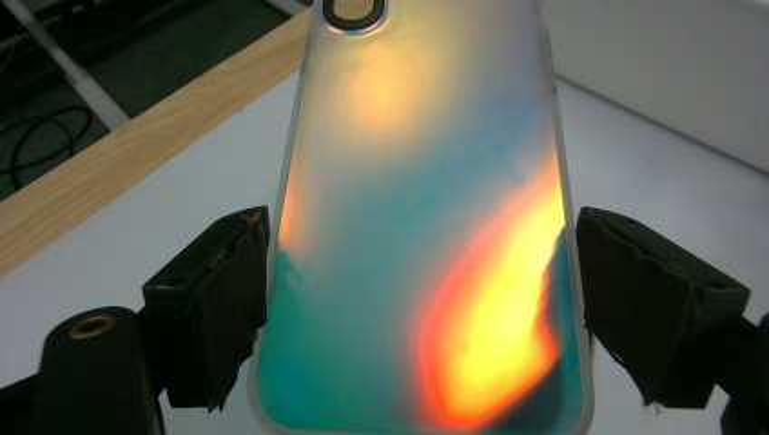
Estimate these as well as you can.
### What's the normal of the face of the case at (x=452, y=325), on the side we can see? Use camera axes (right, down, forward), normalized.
[-0.01, -0.20, -0.98]

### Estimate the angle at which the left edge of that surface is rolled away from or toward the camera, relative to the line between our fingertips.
1 degree away.

